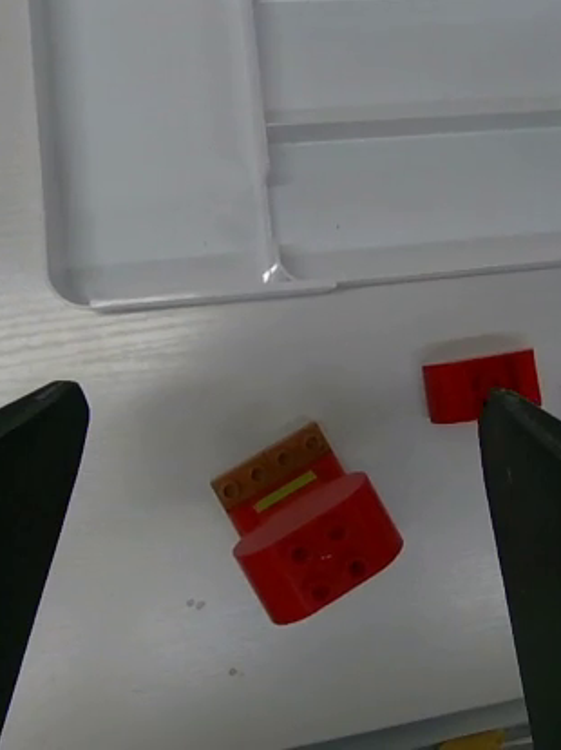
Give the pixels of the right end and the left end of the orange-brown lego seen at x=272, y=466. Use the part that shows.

x=324, y=435 and x=219, y=498

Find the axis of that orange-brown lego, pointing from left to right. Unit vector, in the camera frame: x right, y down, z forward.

(0.86, -0.49, 0.10)

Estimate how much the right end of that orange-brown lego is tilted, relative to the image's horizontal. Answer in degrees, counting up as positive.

31

